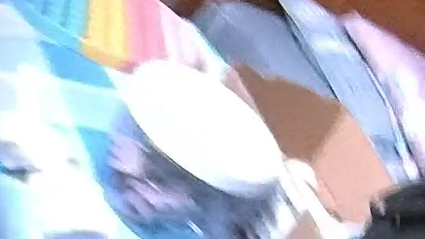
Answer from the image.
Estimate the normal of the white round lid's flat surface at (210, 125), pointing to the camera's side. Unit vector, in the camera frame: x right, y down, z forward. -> [0.48, -0.74, -0.47]
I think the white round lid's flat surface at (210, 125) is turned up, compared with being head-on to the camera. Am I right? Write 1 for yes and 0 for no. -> 1
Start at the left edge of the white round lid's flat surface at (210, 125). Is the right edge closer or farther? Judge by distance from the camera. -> Farther.
